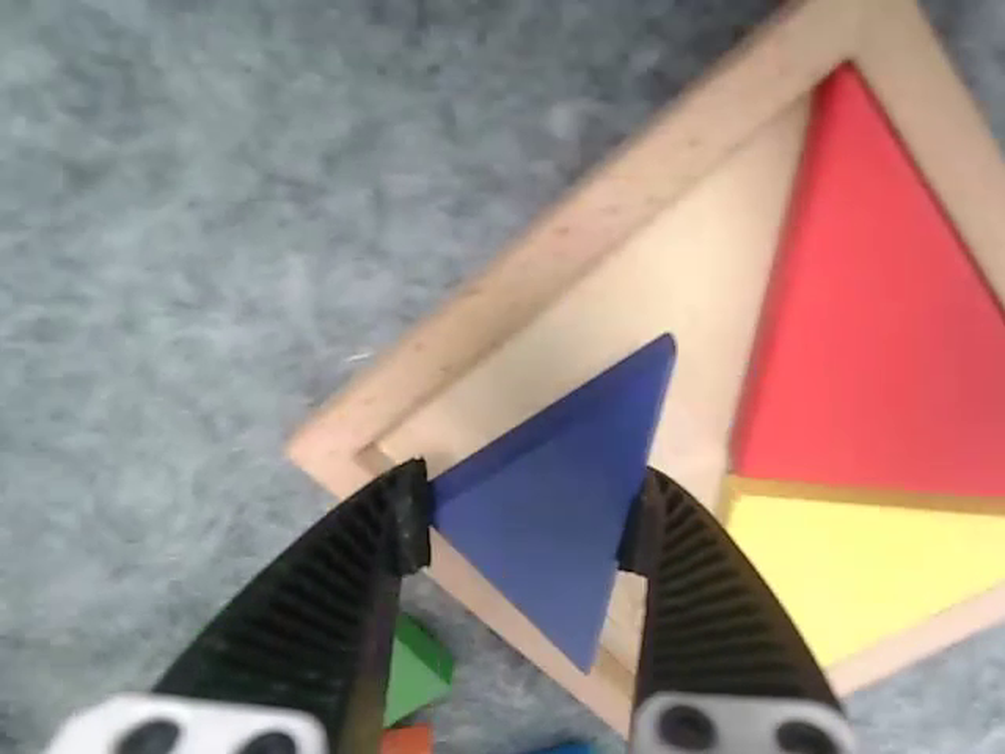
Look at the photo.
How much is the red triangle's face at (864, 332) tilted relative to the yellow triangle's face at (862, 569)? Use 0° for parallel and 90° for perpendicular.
2 degrees

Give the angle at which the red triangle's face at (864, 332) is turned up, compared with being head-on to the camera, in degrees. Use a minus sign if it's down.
-28

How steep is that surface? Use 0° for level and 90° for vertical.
0 degrees

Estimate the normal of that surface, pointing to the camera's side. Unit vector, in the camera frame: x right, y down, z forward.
[-0.01, 0.47, -0.88]

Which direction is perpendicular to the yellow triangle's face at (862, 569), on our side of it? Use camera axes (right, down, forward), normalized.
[-0.03, 0.50, -0.87]

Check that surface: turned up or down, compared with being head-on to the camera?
down

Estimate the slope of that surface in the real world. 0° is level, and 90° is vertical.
2 degrees

